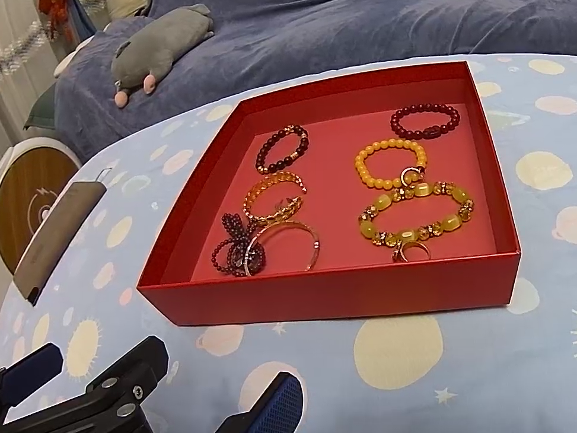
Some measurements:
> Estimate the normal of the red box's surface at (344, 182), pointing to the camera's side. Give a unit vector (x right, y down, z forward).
[-0.38, -0.67, -0.63]
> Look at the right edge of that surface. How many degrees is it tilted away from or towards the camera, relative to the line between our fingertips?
3 degrees towards
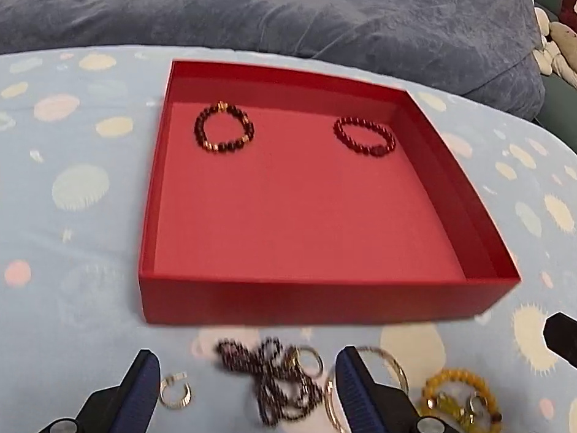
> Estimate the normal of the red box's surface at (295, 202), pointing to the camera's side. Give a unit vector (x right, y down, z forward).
[0.23, -0.66, -0.72]
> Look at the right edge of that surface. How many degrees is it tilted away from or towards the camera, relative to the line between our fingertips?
7 degrees away
